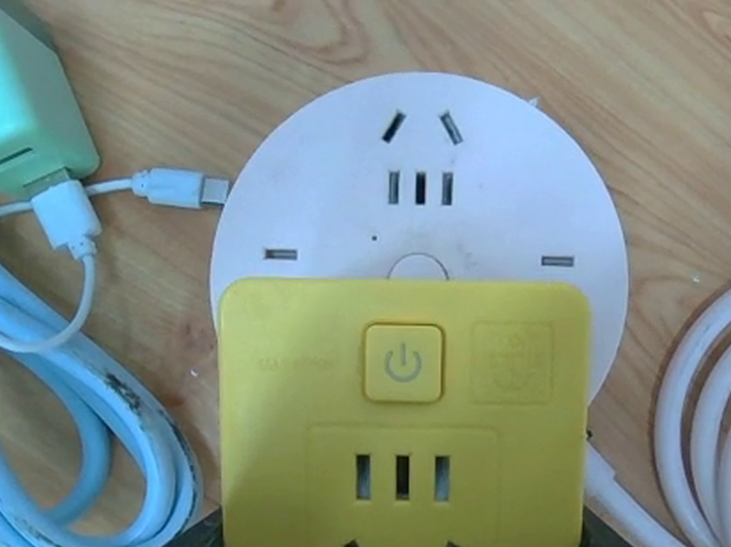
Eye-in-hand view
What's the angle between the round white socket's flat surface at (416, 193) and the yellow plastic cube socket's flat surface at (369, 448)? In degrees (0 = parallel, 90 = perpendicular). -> 3°
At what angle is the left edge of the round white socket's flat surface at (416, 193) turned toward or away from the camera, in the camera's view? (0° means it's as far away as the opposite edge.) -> 2° away
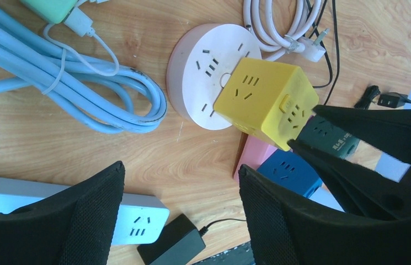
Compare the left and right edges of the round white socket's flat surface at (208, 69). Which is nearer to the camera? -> left
